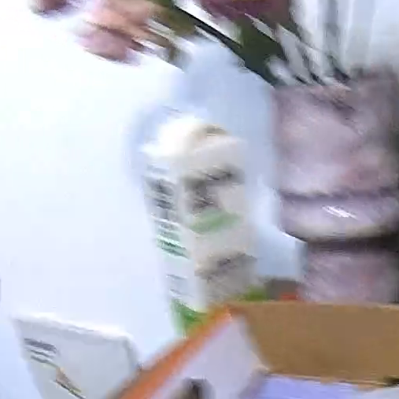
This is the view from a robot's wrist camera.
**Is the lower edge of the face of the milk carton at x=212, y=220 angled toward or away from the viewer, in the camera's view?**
Away.

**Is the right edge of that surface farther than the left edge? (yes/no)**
Yes.

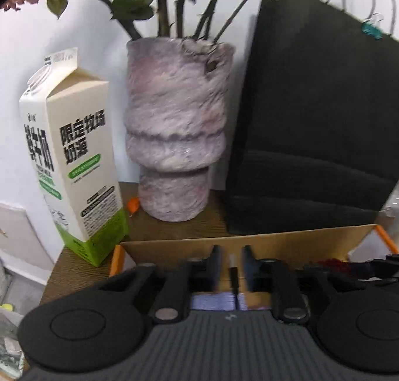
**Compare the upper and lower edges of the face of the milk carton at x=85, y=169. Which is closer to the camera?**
Upper.

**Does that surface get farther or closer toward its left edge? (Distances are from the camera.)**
Closer.

